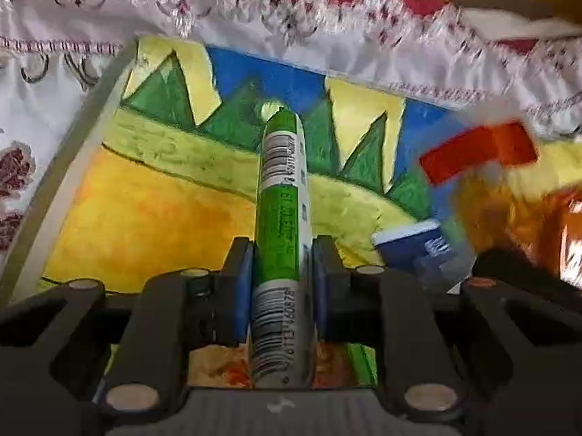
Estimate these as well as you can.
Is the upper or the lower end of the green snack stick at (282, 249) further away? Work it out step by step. Ends: upper (285, 107); lower (280, 389)
Axis, lower to upper (right, down, forward): (0.00, -0.75, 0.66)
Result: upper
